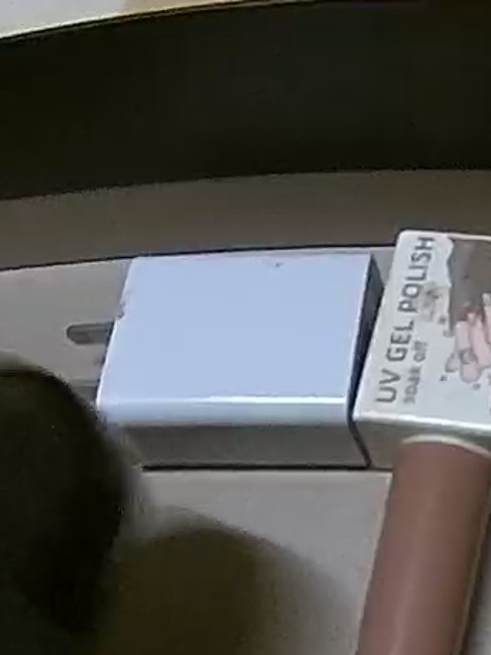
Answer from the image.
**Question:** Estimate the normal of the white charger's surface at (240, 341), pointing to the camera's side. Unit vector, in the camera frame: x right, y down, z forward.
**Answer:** x=-0.28, y=-0.48, z=-0.83

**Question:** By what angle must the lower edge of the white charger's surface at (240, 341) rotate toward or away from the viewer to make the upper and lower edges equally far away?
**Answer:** Turn it 29 degrees away from the viewer.

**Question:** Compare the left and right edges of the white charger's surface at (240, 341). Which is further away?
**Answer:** The left edge.

